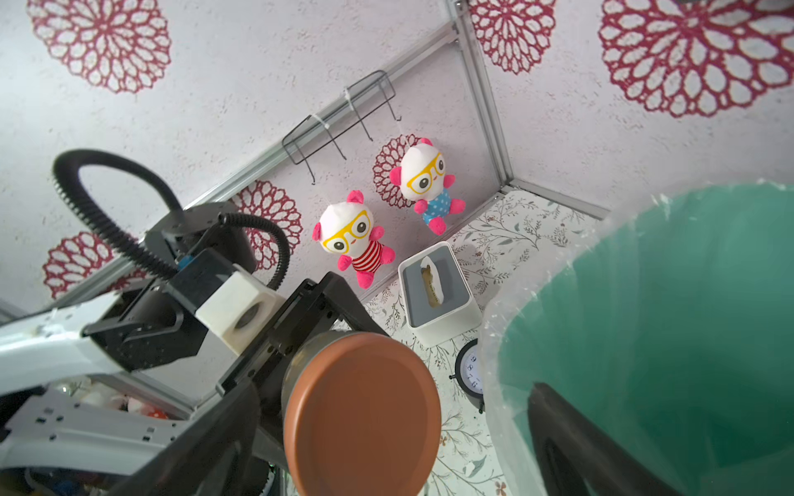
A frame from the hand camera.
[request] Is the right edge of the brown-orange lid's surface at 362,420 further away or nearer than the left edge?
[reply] Further away
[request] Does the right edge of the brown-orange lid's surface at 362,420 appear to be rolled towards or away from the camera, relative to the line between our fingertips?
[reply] Away
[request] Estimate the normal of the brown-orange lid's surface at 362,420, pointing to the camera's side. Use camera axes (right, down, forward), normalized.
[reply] x=0.45, y=-0.07, z=-0.89
